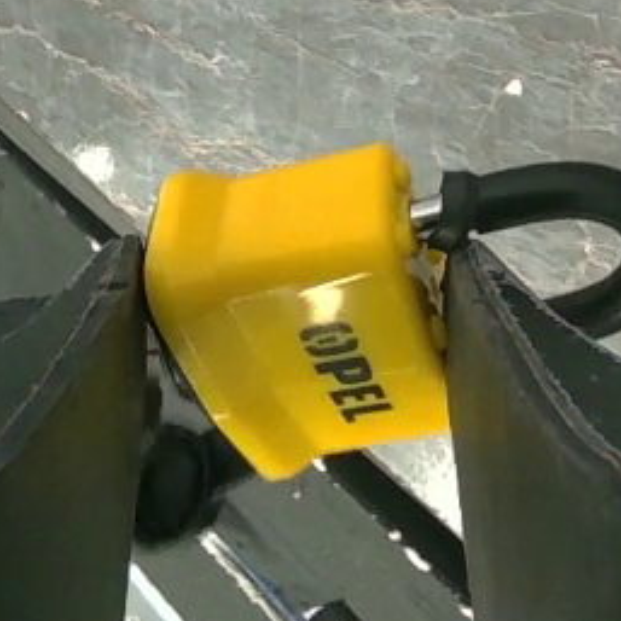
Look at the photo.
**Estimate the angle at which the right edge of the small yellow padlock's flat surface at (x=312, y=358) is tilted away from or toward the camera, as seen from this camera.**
Toward by 1°

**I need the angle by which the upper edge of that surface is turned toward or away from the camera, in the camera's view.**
Toward by 47°

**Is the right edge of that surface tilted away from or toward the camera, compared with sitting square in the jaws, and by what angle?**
Toward by 1°

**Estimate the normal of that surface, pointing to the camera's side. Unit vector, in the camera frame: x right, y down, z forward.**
[-0.01, 0.70, -0.71]

